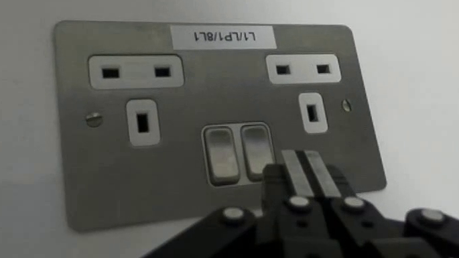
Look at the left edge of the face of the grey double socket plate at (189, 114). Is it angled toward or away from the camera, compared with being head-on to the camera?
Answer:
toward the camera
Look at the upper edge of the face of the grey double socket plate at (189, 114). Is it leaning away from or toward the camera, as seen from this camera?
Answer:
away from the camera
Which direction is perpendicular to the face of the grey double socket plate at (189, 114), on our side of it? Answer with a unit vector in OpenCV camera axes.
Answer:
[0.34, -0.26, -0.90]
